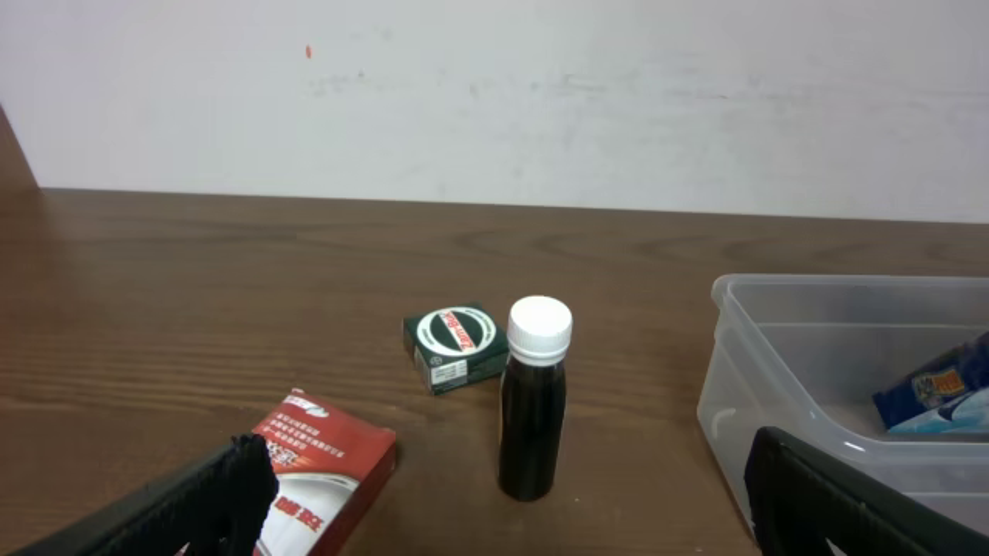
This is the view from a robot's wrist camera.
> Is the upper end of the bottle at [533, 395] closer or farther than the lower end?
closer
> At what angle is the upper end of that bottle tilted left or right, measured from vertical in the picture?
right by 4°
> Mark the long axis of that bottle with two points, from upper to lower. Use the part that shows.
[539, 296] and [526, 501]
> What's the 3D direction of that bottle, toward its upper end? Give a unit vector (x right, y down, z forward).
(0.02, -0.91, -0.41)
